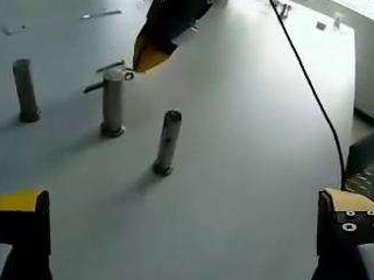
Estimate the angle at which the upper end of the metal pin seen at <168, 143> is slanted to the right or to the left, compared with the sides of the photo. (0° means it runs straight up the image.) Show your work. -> Ends: upper <175, 110>; lower <160, 175>
Result: 13 degrees to the right.
